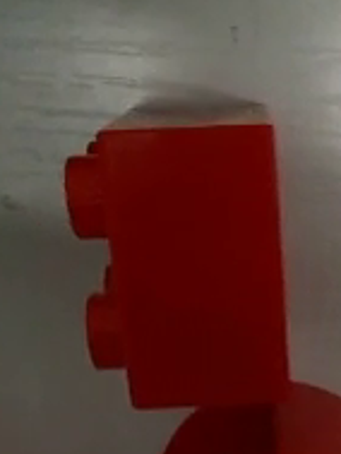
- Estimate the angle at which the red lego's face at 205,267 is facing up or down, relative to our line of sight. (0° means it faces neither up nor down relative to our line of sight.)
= 10° down
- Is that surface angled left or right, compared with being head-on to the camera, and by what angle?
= 3° left
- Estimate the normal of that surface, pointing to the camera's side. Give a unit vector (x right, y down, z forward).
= [-0.09, 0.13, -0.99]
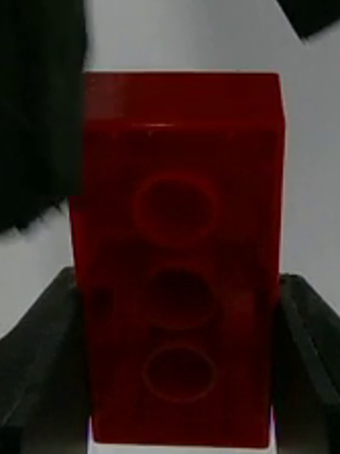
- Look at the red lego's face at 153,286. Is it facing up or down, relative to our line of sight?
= down
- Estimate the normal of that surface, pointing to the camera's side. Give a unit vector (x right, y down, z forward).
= [-0.08, 0.53, -0.84]
